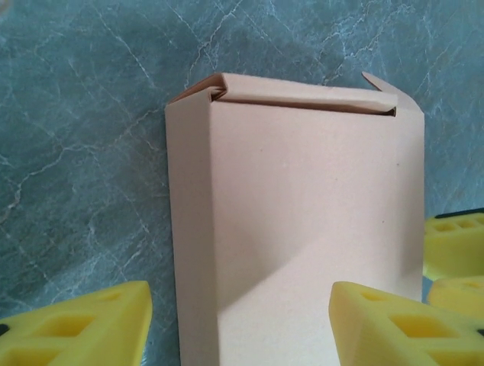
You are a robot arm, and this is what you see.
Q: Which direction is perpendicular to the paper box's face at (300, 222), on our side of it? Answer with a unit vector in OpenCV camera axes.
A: (0.55, 0.05, -0.84)
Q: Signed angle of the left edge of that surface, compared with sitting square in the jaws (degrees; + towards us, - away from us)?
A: 33
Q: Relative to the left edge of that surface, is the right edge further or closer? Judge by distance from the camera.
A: further
